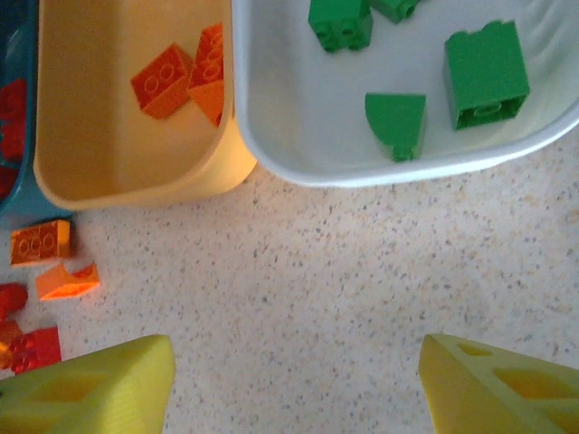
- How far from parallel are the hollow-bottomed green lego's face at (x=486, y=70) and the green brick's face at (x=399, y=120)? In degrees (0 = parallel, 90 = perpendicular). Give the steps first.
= Normal (right, down, forward): [-0.38, -0.12, -0.91]
Other normal: [-0.36, -0.12, -0.93]
Result: 2°.
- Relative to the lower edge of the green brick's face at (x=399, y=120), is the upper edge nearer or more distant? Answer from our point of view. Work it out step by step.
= Normal (right, down, forward): [-0.36, -0.12, -0.93]
Result: More distant.
